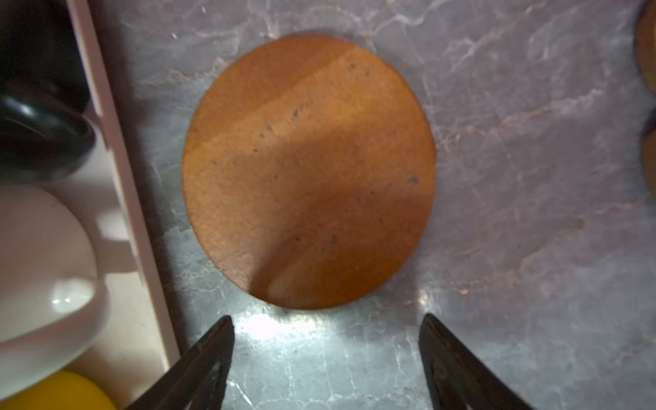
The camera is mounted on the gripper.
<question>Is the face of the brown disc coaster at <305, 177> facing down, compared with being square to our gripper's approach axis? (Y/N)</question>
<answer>N</answer>
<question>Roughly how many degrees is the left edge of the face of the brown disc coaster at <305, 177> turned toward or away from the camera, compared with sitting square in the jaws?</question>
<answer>4 degrees away from the camera</answer>
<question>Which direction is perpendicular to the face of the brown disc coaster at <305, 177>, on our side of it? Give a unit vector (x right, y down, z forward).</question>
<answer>[-0.07, 0.10, -0.99]</answer>
